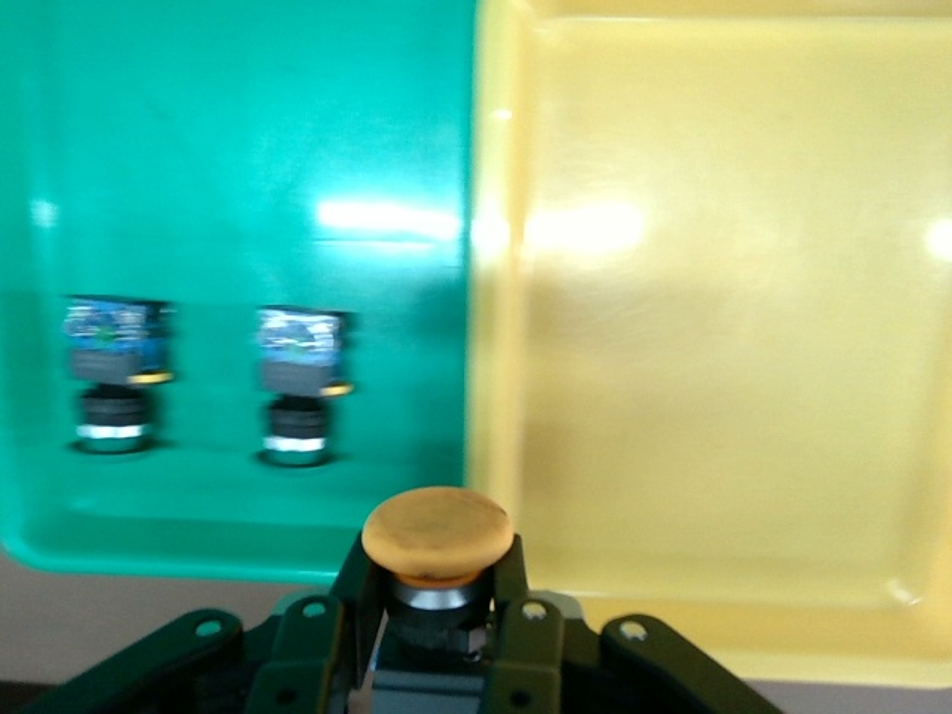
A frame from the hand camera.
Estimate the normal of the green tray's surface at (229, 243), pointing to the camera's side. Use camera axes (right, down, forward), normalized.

[-0.04, 0.16, -0.99]

